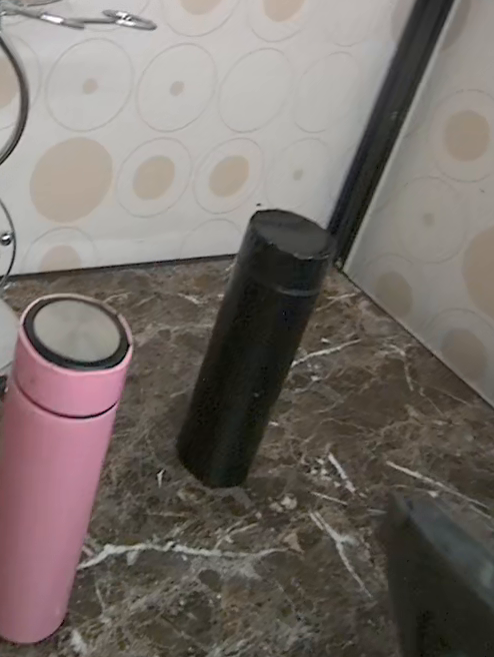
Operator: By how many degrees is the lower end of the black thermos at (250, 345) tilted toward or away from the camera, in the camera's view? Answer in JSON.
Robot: {"direction": "away", "degrees": 37}
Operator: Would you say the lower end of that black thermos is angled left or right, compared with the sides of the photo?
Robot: left
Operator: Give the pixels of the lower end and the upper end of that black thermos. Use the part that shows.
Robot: (201, 483) and (297, 214)
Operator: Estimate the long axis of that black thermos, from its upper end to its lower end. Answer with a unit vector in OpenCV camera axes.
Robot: (-0.30, 0.77, 0.56)
